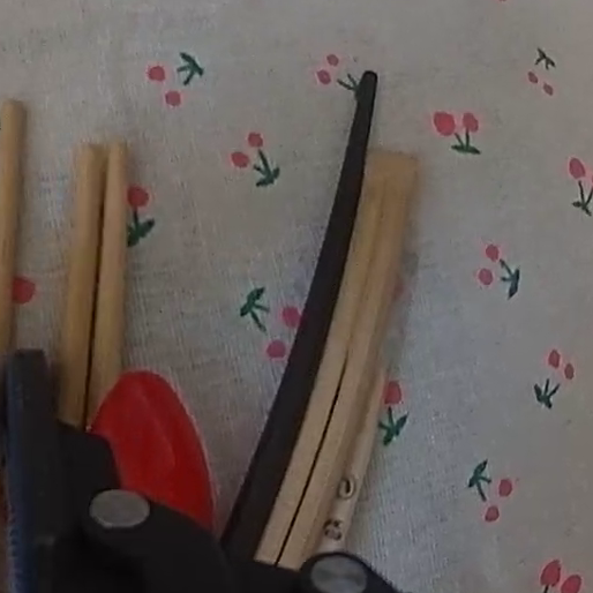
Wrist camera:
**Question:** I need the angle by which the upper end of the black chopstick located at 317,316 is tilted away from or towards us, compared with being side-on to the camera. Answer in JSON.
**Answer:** {"direction": "away", "degrees": 22}

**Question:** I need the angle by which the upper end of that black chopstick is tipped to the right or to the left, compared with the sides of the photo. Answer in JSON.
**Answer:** {"direction": "right", "degrees": 16}

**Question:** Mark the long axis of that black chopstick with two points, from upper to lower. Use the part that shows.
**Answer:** 370,71 and 235,553

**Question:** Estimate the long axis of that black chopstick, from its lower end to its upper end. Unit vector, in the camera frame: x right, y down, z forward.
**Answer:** x=0.26, y=-0.90, z=0.36

